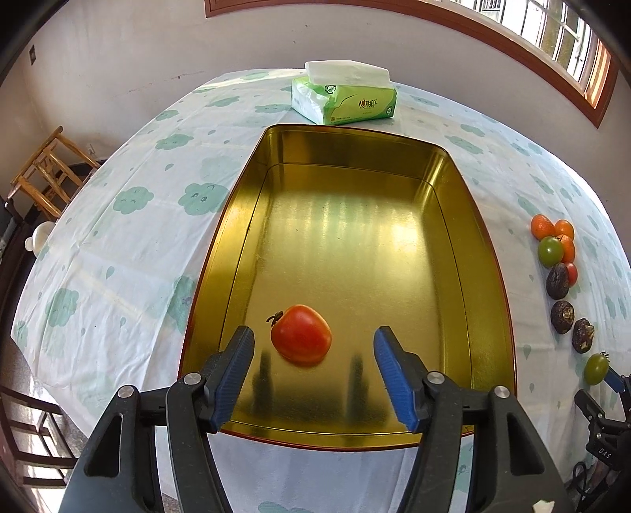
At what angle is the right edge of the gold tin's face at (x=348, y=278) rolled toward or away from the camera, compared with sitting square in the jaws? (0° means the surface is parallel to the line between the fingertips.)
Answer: Away by 1 deg
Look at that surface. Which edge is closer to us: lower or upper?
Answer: Lower
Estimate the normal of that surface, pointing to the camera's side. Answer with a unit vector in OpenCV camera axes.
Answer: x=0.04, y=-0.54, z=-0.84
